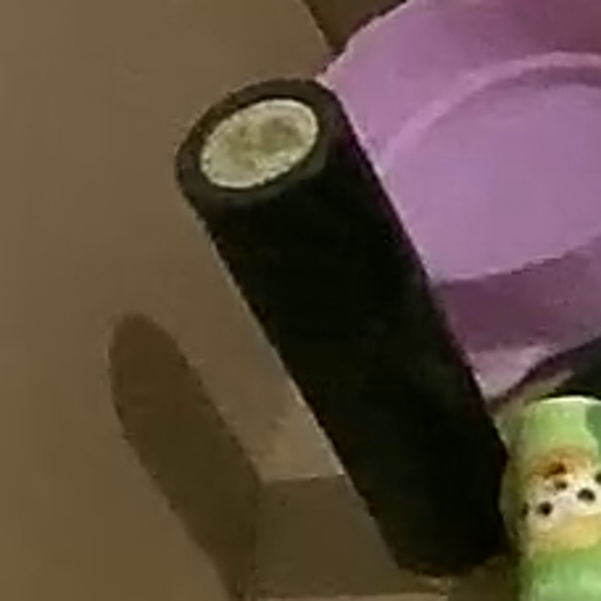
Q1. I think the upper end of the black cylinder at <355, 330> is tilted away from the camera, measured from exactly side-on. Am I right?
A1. no

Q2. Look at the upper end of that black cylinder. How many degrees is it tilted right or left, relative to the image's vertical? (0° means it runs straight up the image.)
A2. 28° left

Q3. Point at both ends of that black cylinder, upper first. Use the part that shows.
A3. <225, 98> and <476, 565>

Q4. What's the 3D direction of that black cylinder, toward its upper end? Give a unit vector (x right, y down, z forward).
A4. [-0.39, -0.68, -0.62]

